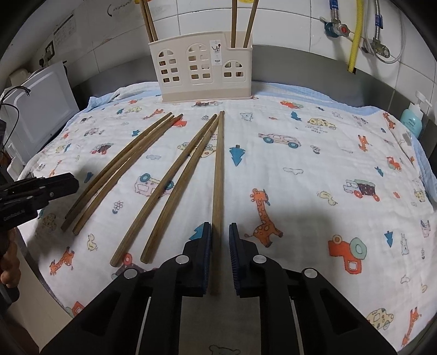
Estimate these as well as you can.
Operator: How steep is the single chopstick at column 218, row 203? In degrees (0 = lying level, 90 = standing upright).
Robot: 1 degree
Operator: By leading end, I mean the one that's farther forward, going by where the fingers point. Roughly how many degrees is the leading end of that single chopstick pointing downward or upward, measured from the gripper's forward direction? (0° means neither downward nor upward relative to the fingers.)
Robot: 36 degrees up
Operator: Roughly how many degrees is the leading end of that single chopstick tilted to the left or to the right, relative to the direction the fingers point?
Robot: 2 degrees right
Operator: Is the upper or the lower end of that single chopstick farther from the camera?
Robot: Upper
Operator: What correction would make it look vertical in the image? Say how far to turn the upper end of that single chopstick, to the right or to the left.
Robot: Turn it 2 degrees left
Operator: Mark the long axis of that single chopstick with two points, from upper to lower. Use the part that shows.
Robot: column 221, row 111 and column 214, row 295
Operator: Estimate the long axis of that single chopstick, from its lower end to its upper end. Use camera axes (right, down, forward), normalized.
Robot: x=0.03, y=-0.75, z=0.66
